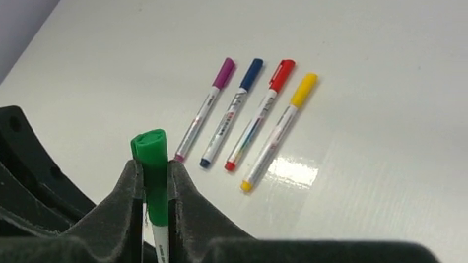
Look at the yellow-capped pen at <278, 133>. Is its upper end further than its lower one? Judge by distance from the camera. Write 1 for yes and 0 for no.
1
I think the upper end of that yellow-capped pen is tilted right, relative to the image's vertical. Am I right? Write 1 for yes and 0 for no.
1
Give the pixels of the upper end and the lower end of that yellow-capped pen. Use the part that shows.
<313, 73> and <243, 191>
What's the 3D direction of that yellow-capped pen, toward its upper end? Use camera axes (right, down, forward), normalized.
[0.50, -0.82, 0.26]
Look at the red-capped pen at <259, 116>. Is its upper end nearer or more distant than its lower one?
More distant.
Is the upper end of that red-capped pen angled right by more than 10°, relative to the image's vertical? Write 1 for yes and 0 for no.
1
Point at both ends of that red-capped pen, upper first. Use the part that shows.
<290, 59> and <229, 171>
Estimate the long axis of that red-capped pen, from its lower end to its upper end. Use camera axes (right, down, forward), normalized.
[0.46, -0.84, 0.29]
